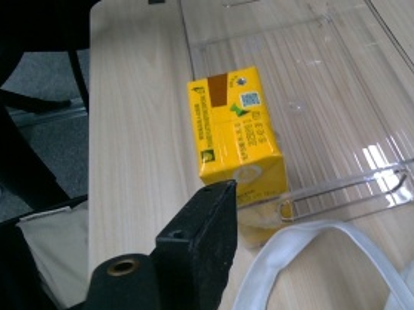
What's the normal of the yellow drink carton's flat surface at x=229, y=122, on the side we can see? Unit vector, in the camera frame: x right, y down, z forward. x=-0.30, y=-0.54, z=-0.79
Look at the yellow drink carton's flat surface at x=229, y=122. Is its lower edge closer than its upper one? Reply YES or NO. YES
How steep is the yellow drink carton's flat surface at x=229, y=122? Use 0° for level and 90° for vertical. 1 deg
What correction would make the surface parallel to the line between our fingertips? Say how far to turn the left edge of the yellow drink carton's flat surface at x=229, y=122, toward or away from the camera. Turn it toward the camera by 4 deg
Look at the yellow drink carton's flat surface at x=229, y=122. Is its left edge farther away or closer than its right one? Farther away
